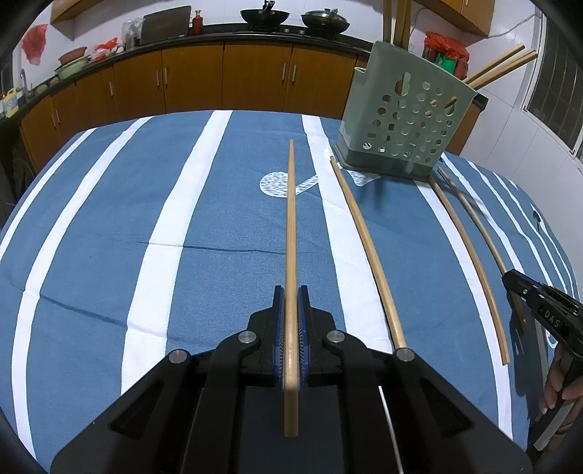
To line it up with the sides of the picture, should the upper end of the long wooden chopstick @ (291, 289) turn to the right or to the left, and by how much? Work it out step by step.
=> Ends: upper (291, 139); lower (291, 437)
Result: 0°
